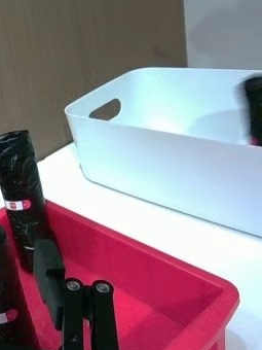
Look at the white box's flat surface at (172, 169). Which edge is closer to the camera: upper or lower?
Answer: Upper.
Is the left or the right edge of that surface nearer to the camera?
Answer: Right.
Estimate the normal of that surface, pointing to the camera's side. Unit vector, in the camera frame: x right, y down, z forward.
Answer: x=-0.58, y=0.53, z=-0.62
